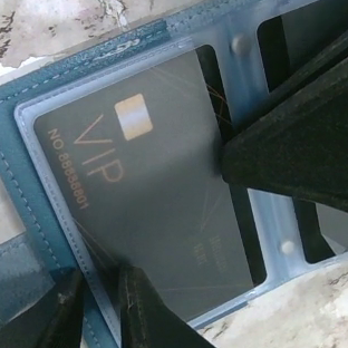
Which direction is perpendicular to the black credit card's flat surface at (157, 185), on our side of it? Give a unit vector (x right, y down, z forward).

x=0.38, y=0.26, z=-0.89

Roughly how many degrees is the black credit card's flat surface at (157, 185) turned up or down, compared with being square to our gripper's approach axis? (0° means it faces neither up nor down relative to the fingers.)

30° up

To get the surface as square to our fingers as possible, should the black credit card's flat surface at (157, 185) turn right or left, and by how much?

turn it 18° left

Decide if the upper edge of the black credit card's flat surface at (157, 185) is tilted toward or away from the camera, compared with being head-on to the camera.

toward

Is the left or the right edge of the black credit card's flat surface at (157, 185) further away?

right

